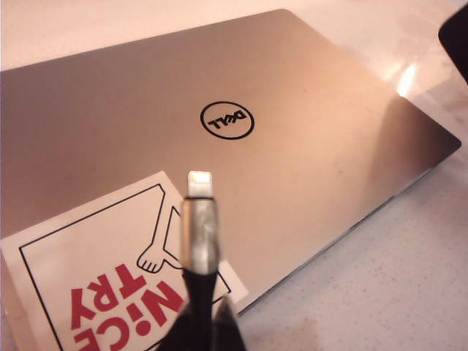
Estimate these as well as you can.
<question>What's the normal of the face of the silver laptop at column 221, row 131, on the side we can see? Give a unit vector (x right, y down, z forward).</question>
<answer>x=0.16, y=-0.59, z=-0.79</answer>
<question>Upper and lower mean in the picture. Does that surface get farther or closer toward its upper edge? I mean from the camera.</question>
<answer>farther</answer>
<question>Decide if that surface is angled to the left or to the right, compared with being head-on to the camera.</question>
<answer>right</answer>
